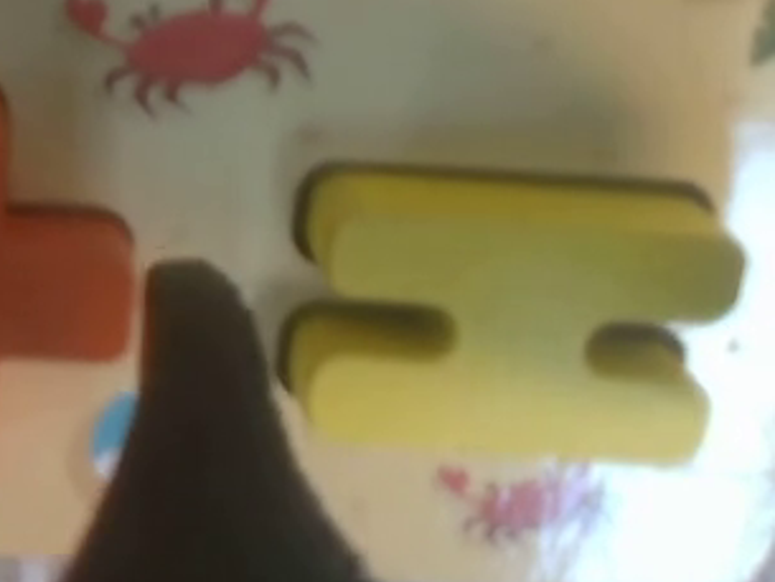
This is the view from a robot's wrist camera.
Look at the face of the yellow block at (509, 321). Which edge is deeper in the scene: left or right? the right edge
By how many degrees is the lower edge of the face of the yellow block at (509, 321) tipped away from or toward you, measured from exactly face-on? 26° away from me
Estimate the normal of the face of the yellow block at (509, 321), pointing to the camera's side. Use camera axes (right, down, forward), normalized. [0.19, 0.40, -0.89]
